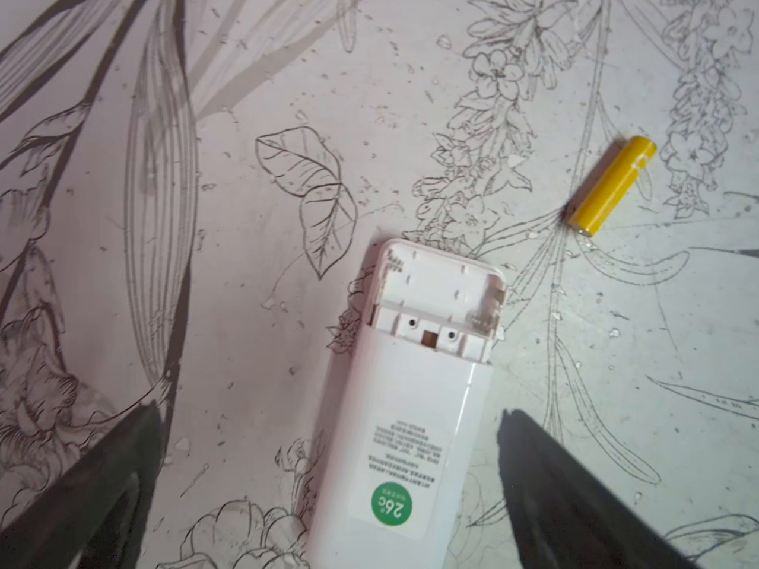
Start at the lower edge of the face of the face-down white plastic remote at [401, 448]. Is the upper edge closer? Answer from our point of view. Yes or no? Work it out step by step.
Normal (right, down, forward): x=0.03, y=0.17, z=-0.98
Result: Yes
